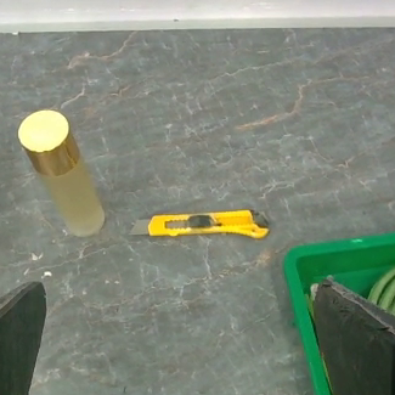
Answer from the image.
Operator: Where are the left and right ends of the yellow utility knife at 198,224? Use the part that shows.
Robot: 130,226 and 267,221
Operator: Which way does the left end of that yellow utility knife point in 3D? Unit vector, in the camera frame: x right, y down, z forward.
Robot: x=-1.00, y=0.04, z=-0.01
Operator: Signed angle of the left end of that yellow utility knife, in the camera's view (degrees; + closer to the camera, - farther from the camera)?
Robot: 1
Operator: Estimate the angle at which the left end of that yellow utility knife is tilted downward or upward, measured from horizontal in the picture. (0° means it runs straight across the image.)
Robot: 2 deg down
